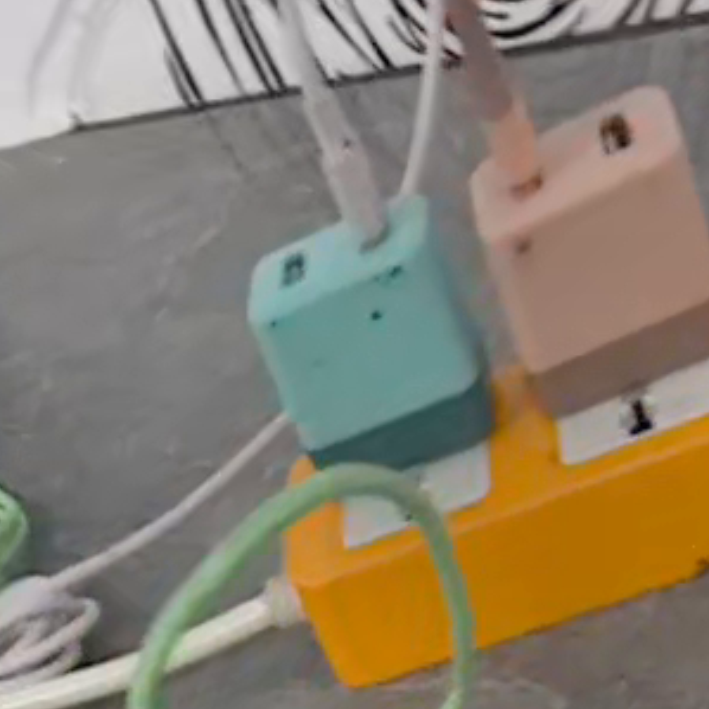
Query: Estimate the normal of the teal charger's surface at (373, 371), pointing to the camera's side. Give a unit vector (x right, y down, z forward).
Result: (-0.06, 0.50, -0.87)
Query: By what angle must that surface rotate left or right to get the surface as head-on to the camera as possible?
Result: turn it 4° right
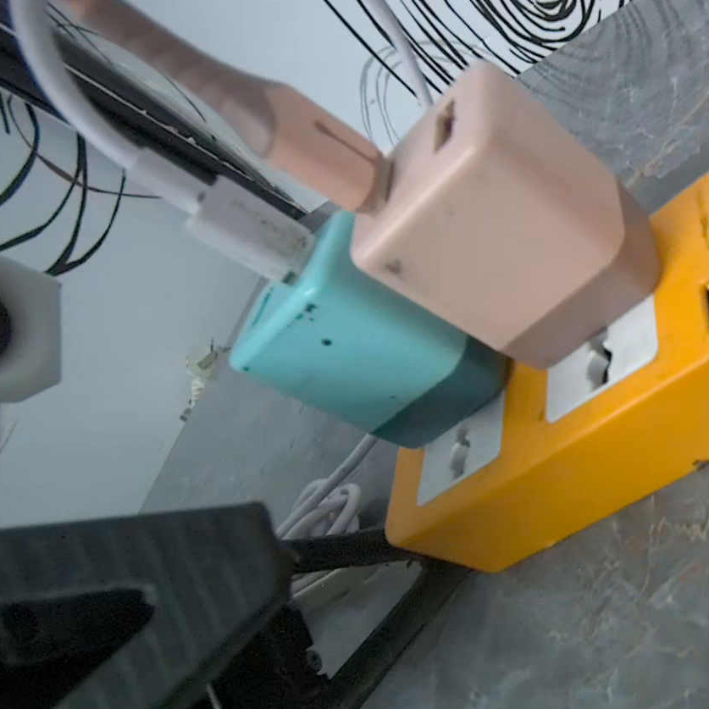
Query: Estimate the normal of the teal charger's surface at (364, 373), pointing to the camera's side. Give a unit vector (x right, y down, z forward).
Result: (-0.22, 0.74, -0.64)
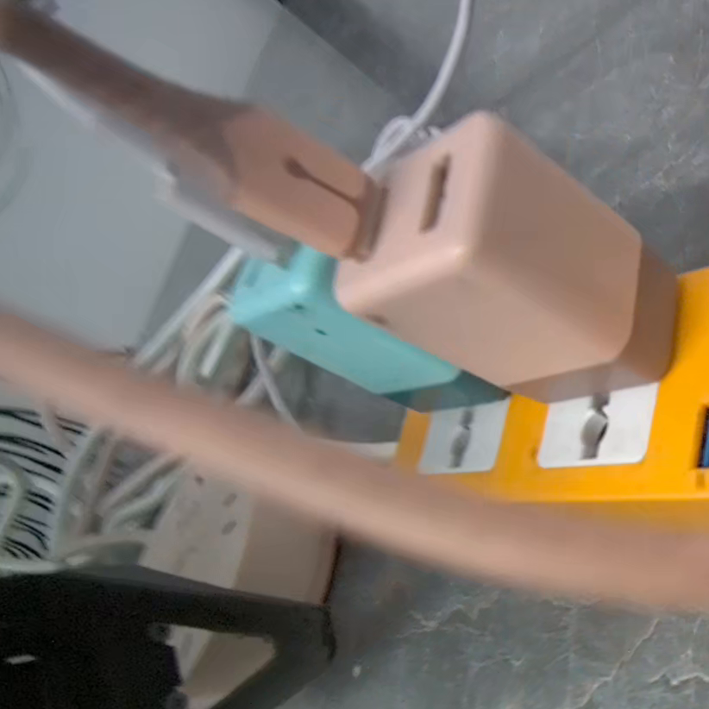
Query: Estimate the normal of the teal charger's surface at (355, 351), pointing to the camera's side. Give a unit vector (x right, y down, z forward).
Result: (-0.34, 0.88, -0.34)
